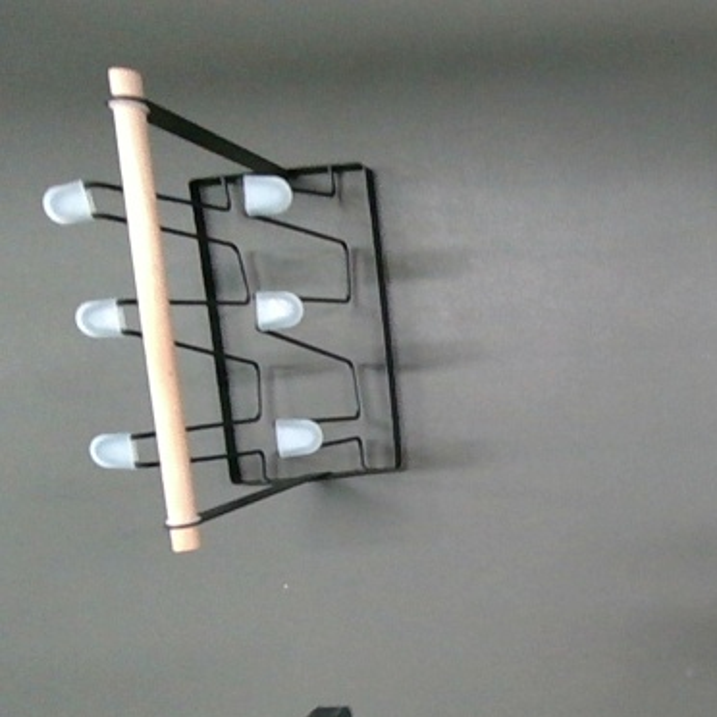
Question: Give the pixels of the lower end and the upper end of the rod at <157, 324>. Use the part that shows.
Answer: <186, 551> and <123, 68>

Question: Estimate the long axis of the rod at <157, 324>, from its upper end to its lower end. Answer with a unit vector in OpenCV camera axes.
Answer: (0.06, 1.00, 0.00)

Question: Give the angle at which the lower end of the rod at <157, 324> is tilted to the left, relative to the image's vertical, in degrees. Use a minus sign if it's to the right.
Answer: -7

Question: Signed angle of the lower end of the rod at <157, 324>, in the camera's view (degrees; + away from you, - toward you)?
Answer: -3

